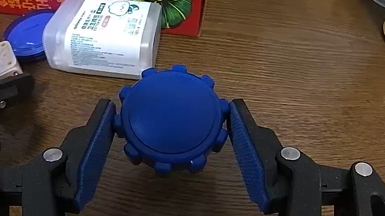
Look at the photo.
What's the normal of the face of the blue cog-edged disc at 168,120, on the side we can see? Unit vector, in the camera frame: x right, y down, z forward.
x=0.09, y=-0.33, z=-0.94
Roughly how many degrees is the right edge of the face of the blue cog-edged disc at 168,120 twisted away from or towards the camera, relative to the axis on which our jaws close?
Away by 1°.
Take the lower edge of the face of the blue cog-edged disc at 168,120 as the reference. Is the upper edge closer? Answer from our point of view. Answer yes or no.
No.
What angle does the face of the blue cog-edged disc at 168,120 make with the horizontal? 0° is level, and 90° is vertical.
16°.
